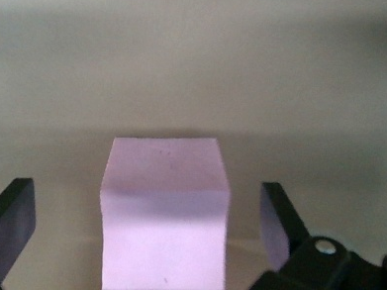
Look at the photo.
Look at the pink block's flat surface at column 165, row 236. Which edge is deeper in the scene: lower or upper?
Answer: the lower edge
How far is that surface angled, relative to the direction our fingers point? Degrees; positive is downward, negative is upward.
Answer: 6
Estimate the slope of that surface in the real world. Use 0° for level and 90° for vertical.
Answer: 2°
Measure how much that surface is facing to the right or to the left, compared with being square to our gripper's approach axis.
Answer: 0°
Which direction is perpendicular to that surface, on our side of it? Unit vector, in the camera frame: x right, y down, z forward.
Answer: x=0.04, y=0.40, z=-0.91
